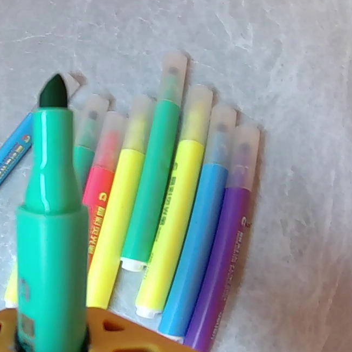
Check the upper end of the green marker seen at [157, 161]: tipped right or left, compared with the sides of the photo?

Right

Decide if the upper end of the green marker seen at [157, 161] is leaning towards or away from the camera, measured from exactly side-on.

Away from the camera

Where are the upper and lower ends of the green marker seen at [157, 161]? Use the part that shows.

[176, 51] and [130, 270]

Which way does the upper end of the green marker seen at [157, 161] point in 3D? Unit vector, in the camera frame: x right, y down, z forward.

(0.18, -0.94, 0.30)

